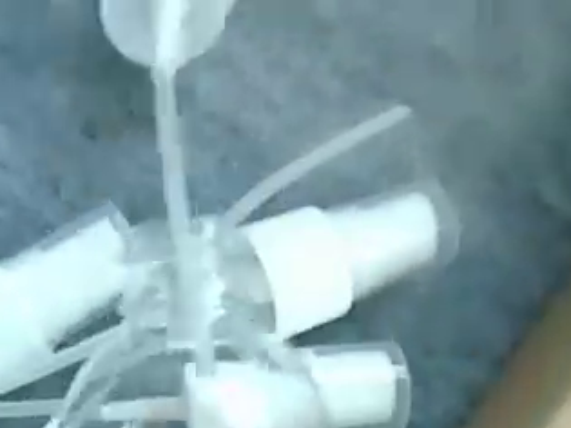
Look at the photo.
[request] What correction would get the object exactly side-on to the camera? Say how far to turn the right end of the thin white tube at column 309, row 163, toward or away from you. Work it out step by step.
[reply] Ends: right column 408, row 105; left column 219, row 217
Axis, left to right (right, down, forward): [0.81, -0.46, 0.36]
Result: Turn it toward me by 24 deg
